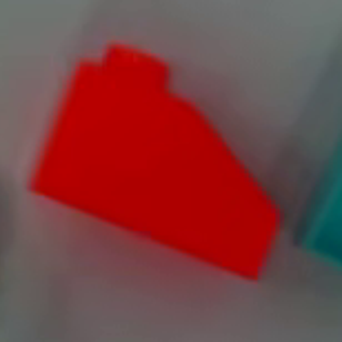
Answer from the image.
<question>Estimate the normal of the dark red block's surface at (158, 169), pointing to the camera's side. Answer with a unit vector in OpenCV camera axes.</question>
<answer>x=0.11, y=0.05, z=-0.99</answer>
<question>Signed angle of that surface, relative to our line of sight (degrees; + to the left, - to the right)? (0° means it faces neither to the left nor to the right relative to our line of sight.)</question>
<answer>-6</answer>
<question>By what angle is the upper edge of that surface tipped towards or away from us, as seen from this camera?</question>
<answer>3° towards.</answer>
